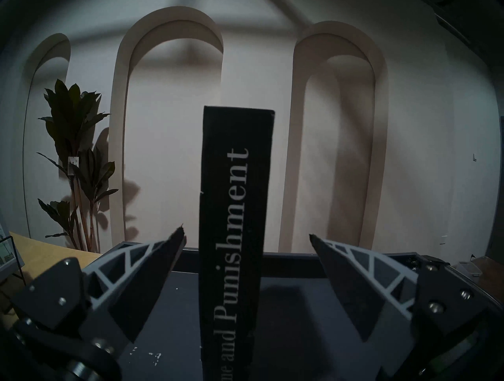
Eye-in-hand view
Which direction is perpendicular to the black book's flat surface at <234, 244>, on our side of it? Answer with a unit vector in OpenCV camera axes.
[0.01, 0.17, -0.99]

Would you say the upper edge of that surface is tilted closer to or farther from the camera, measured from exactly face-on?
closer to the camera

